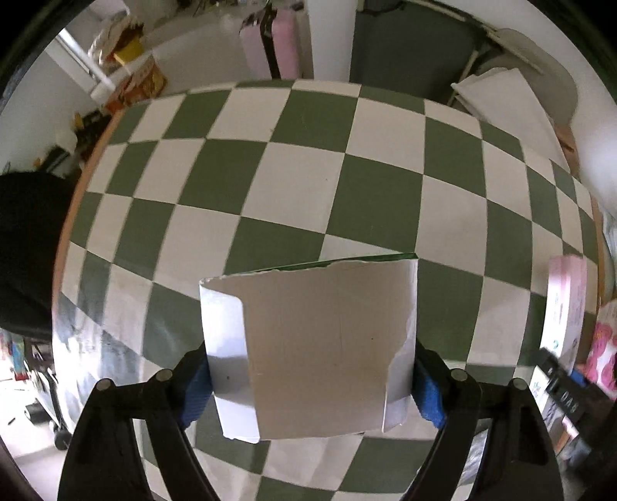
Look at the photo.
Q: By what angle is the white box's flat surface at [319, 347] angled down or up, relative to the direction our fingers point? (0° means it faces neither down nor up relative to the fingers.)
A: 20° up.
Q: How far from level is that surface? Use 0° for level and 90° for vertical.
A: 6°.
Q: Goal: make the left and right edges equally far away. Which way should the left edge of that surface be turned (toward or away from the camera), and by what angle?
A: Turn it 3° away from the camera.
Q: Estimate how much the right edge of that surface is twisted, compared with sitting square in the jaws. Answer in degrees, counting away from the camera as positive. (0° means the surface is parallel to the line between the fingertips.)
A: 0
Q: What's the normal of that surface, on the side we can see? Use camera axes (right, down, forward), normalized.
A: [0.01, -0.13, -0.99]
